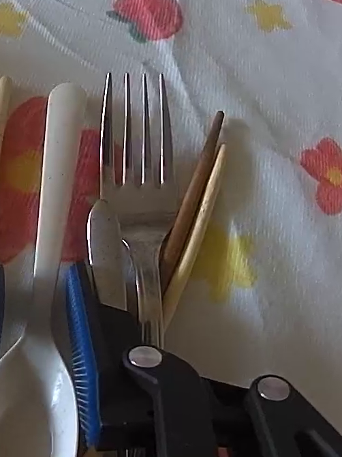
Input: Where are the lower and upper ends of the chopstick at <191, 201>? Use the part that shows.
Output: <156, 291> and <221, 110>
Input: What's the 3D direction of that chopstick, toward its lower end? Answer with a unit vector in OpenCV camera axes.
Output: (-0.34, 0.85, -0.41)
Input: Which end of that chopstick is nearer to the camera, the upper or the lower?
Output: the lower end
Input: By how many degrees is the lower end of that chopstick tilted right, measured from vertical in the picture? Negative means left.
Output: -20
